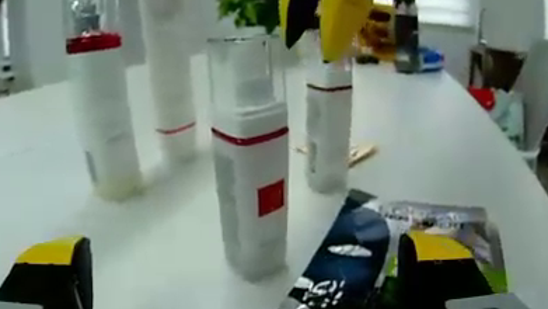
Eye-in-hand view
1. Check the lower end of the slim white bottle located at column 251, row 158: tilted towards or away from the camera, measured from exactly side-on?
Away.
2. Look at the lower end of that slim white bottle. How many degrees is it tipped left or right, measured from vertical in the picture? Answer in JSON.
{"direction": "right", "degrees": 4}
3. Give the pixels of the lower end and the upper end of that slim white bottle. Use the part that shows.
column 259, row 278 and column 242, row 36
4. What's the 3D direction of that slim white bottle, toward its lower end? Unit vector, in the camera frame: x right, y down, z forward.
[0.05, 0.93, 0.36]
